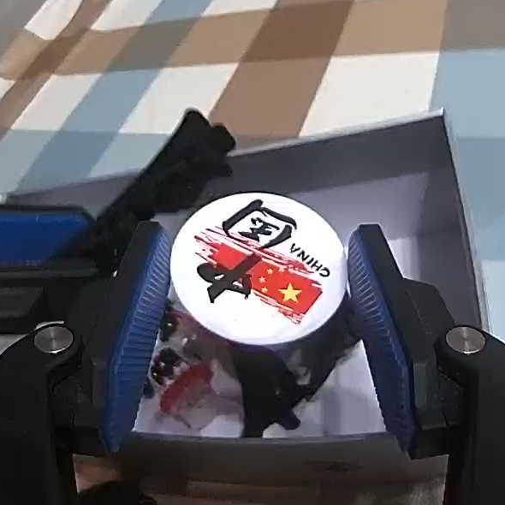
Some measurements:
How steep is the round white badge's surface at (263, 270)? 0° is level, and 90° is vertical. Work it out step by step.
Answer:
Normal (right, down, forward): [0.03, -0.47, -0.88]
Up: [-0.36, -0.53, -0.77]
Result: 24°.
